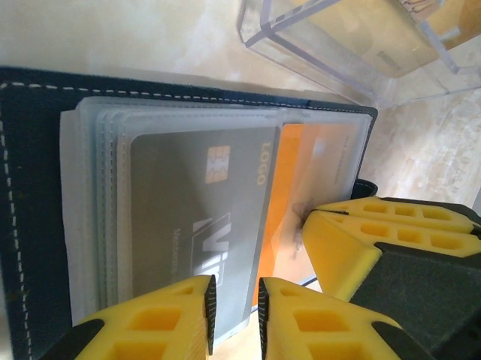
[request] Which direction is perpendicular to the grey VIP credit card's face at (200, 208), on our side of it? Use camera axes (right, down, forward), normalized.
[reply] x=0.69, y=0.31, z=-0.66
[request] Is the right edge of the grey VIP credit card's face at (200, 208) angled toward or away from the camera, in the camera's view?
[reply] away
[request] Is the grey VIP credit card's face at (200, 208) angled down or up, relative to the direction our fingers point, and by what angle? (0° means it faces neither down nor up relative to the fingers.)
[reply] up by 1°
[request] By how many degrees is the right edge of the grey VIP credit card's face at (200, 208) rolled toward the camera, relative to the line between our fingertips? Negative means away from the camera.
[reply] -43
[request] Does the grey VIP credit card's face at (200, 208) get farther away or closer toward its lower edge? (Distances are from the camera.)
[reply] farther away
